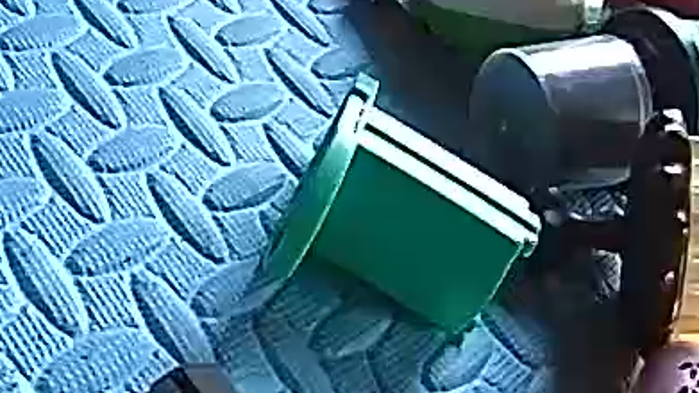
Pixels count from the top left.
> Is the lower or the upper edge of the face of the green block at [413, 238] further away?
The lower edge.
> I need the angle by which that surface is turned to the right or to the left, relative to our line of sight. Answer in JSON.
{"direction": "left", "degrees": 11}
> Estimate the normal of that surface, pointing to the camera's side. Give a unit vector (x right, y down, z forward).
[-0.21, 0.45, -0.87]
